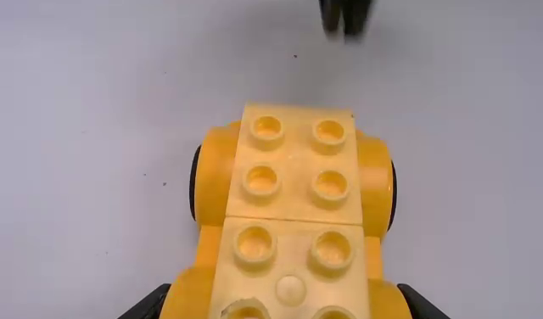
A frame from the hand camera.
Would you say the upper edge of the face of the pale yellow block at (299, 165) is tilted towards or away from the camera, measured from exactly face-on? away
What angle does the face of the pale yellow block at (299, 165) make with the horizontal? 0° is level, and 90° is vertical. 1 degree
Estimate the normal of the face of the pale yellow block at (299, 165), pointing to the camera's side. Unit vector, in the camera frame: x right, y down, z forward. [0.03, -0.60, -0.80]
